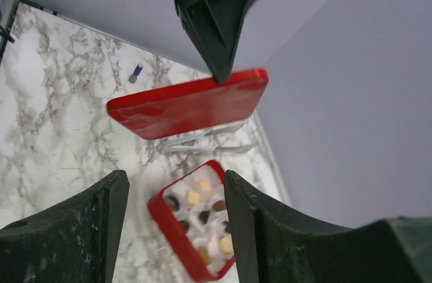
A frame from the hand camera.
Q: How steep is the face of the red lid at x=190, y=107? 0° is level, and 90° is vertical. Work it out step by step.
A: Normal (right, down, forward): (0.22, 0.92, -0.32)
Up: (0.61, -0.49, -0.62)
Result: 83°
